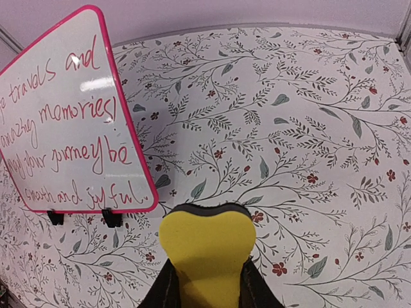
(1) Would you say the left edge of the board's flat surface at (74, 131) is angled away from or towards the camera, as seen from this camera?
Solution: away
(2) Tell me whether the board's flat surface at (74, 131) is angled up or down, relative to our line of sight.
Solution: down
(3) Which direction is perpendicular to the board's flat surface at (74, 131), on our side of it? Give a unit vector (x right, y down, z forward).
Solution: (-0.17, 0.39, -0.90)
